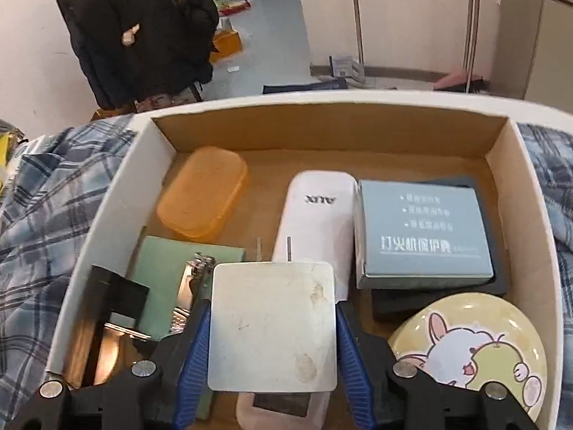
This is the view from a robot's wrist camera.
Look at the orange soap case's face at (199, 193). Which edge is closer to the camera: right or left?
the right edge
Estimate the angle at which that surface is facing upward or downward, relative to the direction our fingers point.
40° upward
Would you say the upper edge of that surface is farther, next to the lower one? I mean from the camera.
yes
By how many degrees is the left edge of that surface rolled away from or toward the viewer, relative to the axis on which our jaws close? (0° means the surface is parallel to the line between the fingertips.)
11° away from the viewer
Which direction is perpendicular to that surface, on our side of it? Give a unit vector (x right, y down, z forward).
[-0.15, -0.45, -0.88]
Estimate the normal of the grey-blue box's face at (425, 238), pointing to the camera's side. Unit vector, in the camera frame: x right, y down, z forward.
[0.01, -0.49, -0.87]
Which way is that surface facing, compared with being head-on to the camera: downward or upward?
upward
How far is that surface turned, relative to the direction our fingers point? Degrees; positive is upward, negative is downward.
42
